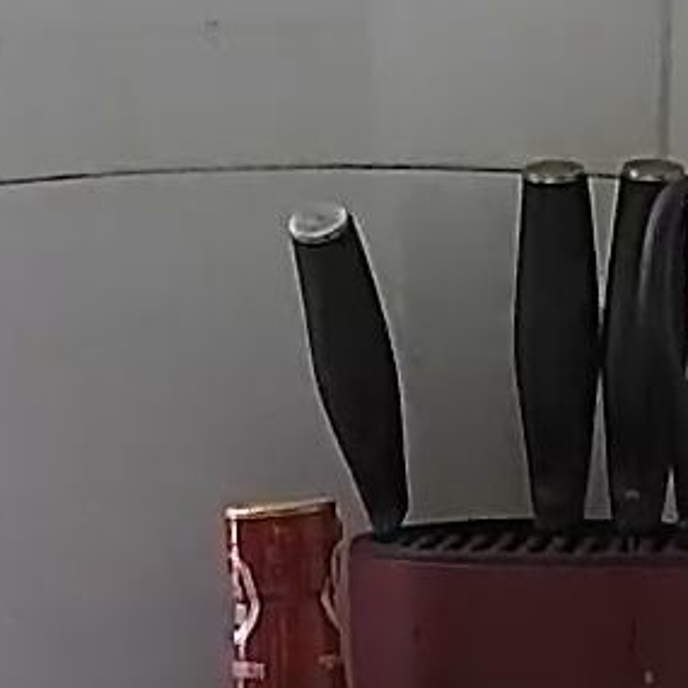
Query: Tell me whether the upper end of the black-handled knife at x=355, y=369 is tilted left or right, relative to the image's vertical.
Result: left
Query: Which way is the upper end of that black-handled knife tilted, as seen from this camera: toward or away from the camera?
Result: toward
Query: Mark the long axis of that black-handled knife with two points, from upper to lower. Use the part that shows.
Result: x=319, y=207 and x=391, y=532
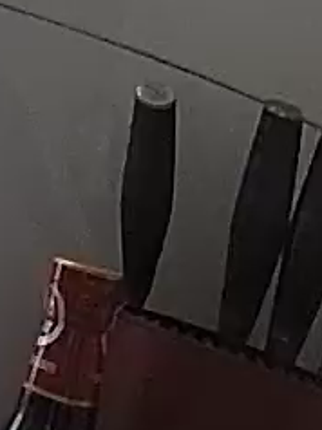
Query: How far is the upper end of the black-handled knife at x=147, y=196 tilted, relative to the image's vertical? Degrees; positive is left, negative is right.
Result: -5
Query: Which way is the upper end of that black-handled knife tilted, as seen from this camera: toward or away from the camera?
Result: toward
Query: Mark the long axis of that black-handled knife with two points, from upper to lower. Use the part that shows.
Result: x=155, y=86 and x=135, y=306
